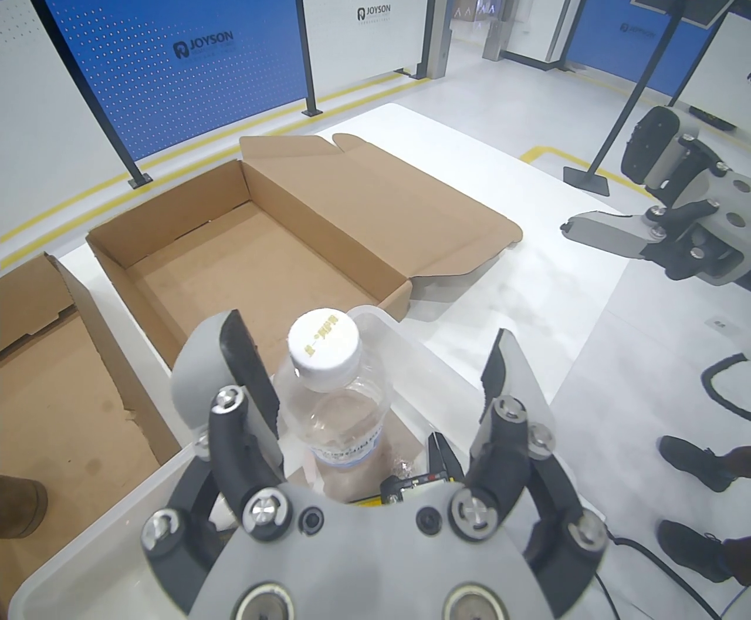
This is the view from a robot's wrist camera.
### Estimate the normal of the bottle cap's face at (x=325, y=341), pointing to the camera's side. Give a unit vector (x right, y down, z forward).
(0.08, -0.53, -0.84)

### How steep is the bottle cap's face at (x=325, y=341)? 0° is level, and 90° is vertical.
2 degrees

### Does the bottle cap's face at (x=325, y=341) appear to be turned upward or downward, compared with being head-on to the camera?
Upward

